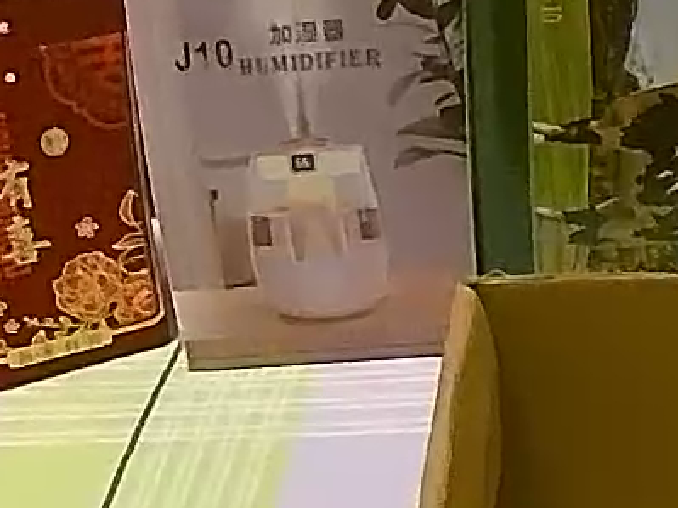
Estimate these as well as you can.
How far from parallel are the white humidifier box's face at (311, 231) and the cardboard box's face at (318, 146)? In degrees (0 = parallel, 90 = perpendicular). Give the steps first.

Normal (right, down, forward): x=-0.09, y=0.50, z=-0.86
Other normal: x=-0.10, y=0.50, z=-0.86
Result: 1°

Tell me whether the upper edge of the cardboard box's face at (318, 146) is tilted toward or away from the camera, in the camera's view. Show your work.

Normal (right, down, forward): x=-0.10, y=0.50, z=-0.86
Result: toward

